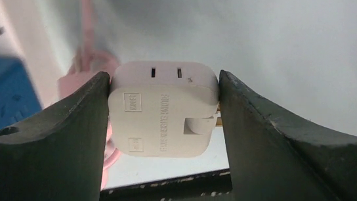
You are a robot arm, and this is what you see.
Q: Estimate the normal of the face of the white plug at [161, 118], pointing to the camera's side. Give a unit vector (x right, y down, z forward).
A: x=0.05, y=0.73, z=-0.68
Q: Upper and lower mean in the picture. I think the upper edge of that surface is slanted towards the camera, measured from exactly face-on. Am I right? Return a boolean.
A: true
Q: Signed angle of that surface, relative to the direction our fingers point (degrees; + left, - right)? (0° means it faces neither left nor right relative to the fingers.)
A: -1
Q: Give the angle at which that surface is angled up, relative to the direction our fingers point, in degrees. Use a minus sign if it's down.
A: 14
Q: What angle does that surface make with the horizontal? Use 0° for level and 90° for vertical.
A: 18°
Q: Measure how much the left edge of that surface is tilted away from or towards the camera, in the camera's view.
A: 0°
